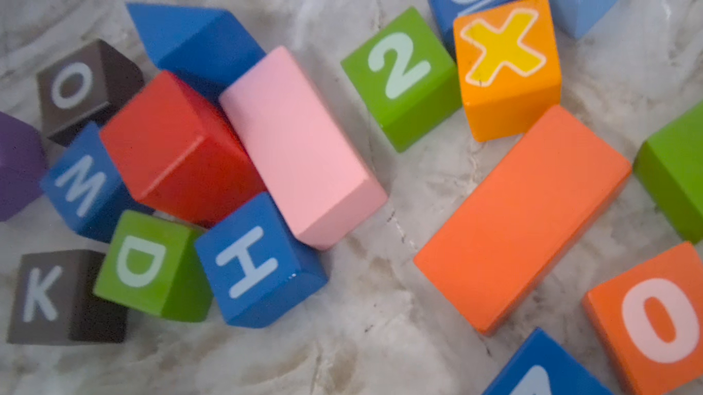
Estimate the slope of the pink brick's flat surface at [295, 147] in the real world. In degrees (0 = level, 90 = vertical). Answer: 0°.
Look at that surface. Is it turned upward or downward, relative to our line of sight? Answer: Up.
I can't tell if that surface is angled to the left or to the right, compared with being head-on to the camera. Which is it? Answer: Left.
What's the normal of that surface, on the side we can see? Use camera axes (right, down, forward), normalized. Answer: [-0.48, -0.39, -0.79]
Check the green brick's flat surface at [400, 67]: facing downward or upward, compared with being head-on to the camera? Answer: Up.
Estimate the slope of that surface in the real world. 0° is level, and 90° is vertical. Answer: 2°.
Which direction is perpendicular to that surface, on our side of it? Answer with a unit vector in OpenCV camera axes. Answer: [-0.49, -0.37, -0.79]
